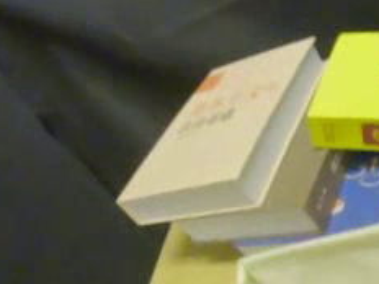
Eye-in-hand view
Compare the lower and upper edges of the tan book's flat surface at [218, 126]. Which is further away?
The upper edge
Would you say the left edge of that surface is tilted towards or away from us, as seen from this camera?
Away from us
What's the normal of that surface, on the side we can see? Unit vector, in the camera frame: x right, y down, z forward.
x=-0.57, y=-0.72, z=-0.39
